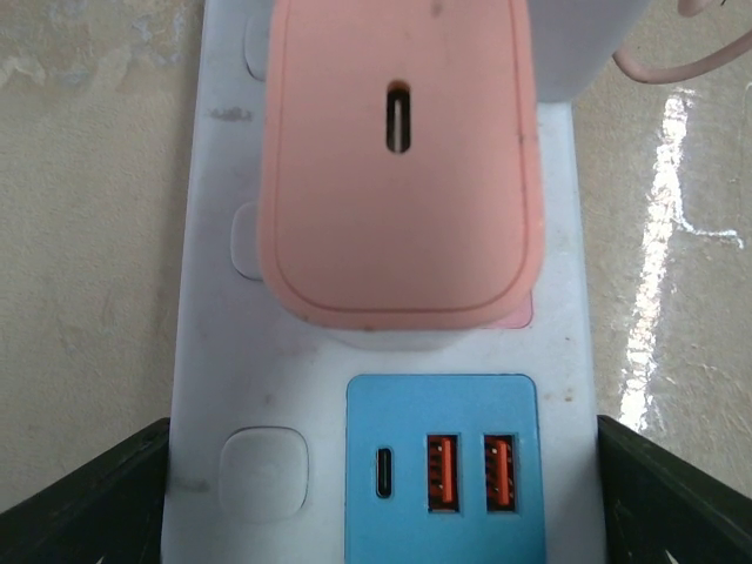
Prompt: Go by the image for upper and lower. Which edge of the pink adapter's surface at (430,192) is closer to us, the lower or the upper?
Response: lower

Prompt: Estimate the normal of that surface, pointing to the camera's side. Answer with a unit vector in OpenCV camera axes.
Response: x=-0.01, y=-0.17, z=-0.99

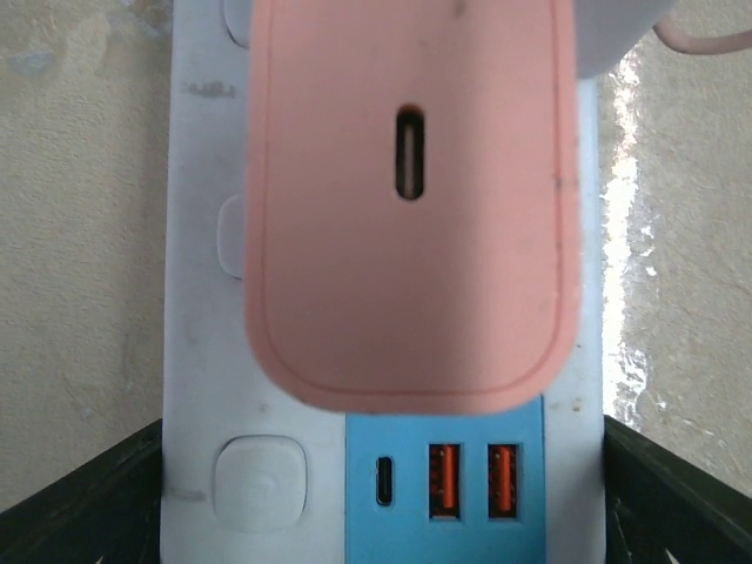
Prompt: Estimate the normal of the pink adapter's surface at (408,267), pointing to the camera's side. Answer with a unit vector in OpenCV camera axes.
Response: x=-0.02, y=-0.04, z=-1.00

